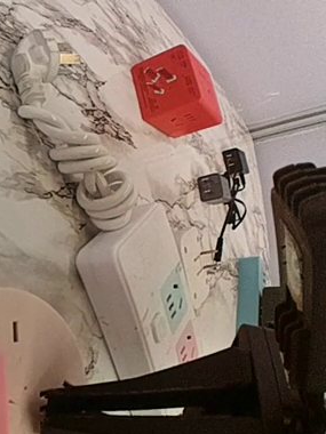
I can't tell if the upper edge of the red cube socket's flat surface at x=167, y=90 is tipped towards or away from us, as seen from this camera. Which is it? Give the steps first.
Normal (right, down, forward): (-0.42, -0.10, -0.90)
Result: away from us

